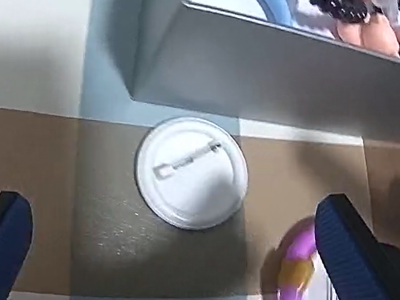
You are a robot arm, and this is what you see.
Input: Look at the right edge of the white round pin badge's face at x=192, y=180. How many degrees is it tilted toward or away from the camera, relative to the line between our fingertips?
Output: 15° away from the camera.
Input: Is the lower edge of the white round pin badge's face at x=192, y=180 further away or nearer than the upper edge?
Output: Nearer.
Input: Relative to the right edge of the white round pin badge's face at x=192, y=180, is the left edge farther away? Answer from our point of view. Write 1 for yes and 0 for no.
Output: 0
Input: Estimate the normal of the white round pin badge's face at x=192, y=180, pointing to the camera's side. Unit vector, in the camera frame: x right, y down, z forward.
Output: [0.33, -0.30, -0.90]
